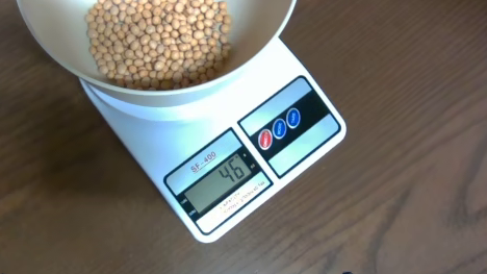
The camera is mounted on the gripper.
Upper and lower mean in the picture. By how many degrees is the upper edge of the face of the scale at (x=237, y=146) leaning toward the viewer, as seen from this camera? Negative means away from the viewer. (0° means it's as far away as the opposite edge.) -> -11
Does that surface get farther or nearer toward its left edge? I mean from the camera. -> Nearer.
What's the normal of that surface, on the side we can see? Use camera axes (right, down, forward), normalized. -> (0.27, -0.21, -0.94)
